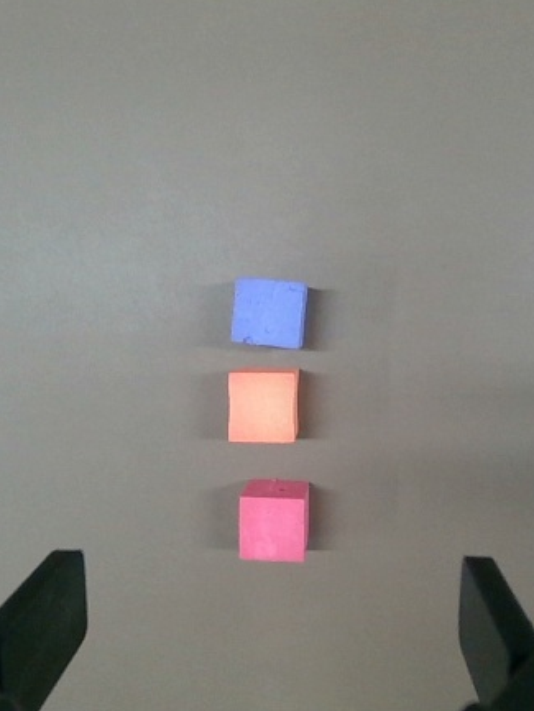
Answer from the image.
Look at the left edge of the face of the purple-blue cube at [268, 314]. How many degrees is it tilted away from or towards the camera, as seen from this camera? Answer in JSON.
{"direction": "away", "degrees": 6}
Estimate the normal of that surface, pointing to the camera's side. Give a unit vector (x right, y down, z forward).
[-0.11, 0.05, -0.99]
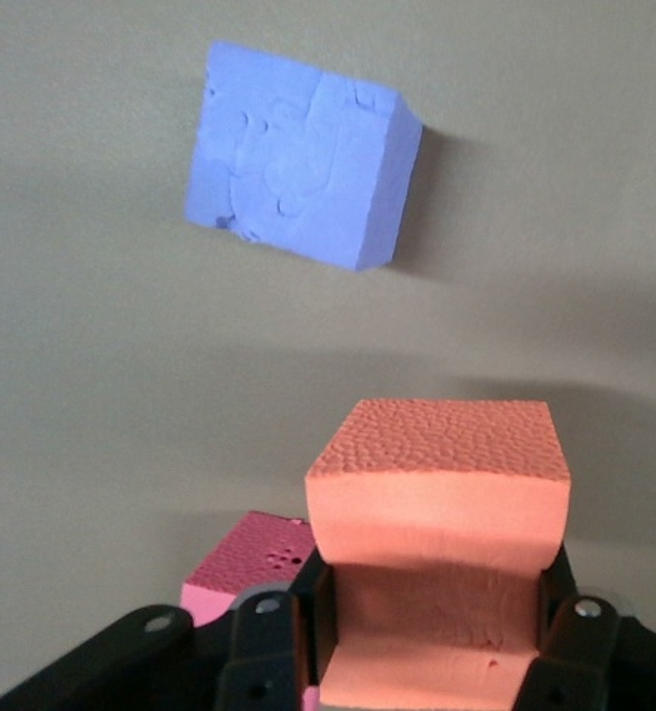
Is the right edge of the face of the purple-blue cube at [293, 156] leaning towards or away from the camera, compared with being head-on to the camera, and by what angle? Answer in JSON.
{"direction": "towards", "degrees": 20}
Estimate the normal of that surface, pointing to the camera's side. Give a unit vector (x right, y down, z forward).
[-0.30, 0.20, -0.93]
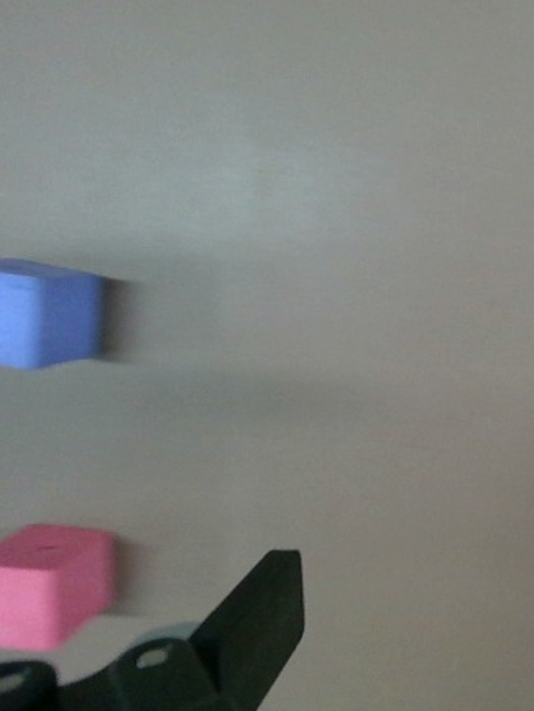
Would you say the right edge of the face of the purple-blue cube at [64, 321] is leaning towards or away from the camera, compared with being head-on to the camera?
Away.
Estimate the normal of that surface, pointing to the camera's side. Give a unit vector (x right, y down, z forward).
[0.92, 0.15, -0.35]
